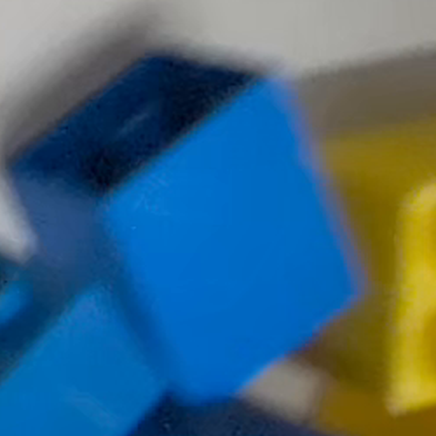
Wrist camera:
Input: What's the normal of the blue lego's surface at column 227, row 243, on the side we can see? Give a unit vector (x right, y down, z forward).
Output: x=0.78, y=0.28, z=-0.57
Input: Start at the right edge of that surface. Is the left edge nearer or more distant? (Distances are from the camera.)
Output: nearer
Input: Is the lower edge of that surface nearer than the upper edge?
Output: no
